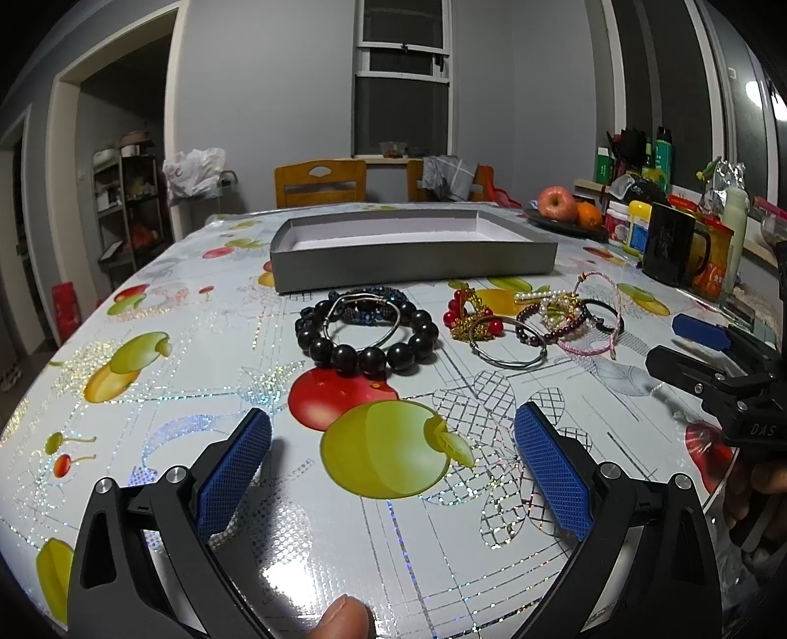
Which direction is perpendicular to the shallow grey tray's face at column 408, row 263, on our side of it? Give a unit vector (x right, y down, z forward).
x=0.24, y=0.53, z=-0.82

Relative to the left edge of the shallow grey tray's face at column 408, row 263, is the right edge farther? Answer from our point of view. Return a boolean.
true

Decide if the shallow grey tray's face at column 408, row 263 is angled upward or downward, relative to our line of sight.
downward

